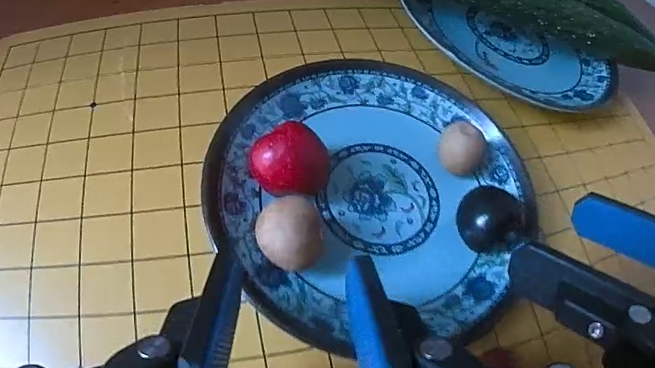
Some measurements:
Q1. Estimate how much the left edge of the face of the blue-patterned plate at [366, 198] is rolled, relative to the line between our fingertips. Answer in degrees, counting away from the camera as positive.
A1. -5

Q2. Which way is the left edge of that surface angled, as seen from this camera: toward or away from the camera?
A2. toward

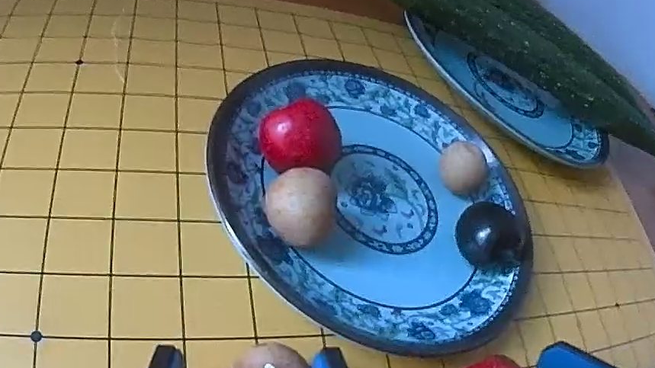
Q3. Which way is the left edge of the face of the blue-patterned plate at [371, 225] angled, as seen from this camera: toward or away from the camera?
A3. toward

